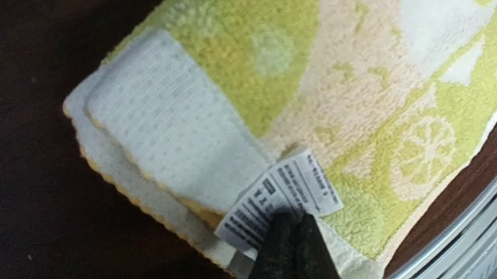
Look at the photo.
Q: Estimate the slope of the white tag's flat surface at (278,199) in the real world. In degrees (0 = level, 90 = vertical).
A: 6 deg
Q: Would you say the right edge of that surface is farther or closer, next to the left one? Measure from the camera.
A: Farther
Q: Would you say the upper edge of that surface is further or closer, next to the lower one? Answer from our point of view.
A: Closer
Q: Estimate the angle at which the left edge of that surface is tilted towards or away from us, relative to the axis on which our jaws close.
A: 32 deg towards us
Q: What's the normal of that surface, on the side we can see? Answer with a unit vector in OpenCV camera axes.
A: x=0.41, y=0.31, z=-0.86
